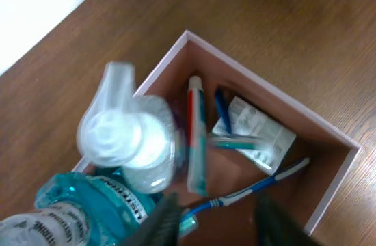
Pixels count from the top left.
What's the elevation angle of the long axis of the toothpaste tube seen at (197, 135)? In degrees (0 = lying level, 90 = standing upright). 11 deg
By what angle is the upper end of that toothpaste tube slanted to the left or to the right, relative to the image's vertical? to the left by 1 deg
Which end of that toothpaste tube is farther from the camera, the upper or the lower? the upper end
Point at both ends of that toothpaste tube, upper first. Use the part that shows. (195, 76) and (198, 196)
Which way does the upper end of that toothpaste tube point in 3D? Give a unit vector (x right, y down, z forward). (-0.01, -0.93, 0.36)
